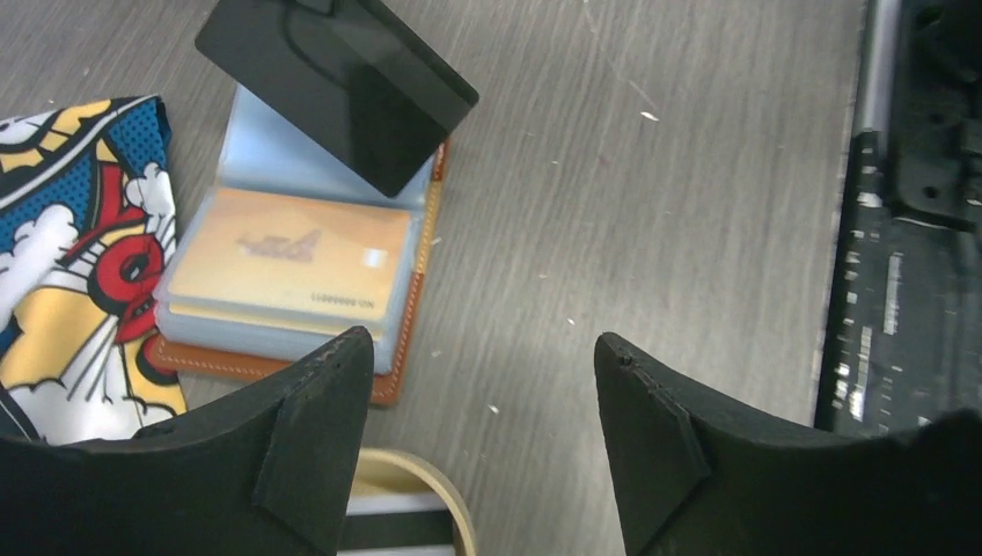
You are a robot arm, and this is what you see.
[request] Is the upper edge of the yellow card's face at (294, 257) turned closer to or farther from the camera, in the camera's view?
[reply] Farther
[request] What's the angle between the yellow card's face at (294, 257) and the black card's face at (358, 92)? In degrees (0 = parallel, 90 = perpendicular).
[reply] 57°
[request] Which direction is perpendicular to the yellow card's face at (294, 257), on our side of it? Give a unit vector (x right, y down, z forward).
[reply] (0.05, -0.49, -0.87)
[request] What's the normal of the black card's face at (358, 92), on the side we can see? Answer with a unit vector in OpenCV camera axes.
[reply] (0.07, 0.47, -0.88)
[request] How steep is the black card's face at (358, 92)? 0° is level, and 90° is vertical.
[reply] 45°
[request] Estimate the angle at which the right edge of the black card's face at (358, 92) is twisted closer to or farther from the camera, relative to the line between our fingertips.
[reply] 4° farther
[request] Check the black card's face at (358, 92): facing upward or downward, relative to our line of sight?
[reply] Down
